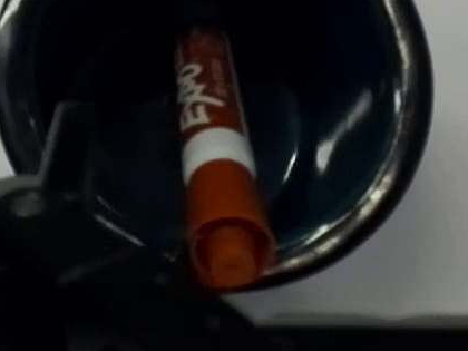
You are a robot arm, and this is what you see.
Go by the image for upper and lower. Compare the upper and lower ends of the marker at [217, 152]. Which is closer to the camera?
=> lower
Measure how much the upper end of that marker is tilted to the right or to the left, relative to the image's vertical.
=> 9 deg left
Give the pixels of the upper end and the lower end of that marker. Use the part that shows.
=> [198, 23] and [237, 288]
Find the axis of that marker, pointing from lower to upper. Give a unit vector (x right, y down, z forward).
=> [-0.10, -0.59, 0.80]
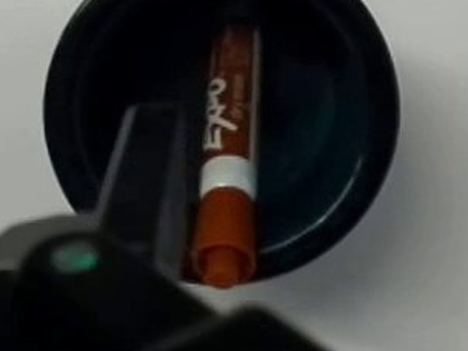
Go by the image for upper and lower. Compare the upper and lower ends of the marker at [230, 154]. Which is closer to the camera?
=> lower
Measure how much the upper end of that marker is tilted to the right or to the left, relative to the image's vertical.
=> 4 deg right
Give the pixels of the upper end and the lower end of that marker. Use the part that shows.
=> [238, 23] and [221, 288]
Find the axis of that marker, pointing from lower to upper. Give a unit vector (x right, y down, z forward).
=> [0.04, -0.74, 0.67]
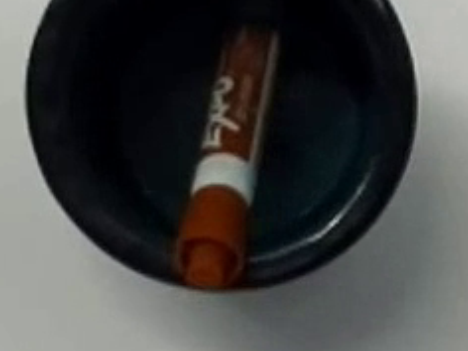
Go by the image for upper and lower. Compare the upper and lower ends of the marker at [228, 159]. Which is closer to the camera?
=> lower
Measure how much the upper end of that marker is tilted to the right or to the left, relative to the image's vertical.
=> 10 deg right
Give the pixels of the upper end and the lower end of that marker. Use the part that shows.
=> [253, 24] and [204, 290]
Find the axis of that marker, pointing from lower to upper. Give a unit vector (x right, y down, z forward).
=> [0.12, -0.66, 0.74]
